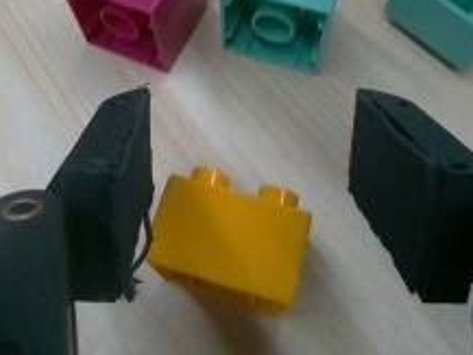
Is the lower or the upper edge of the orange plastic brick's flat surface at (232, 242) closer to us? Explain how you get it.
Normal (right, down, forward): x=0.01, y=-0.41, z=-0.91
Result: the lower edge
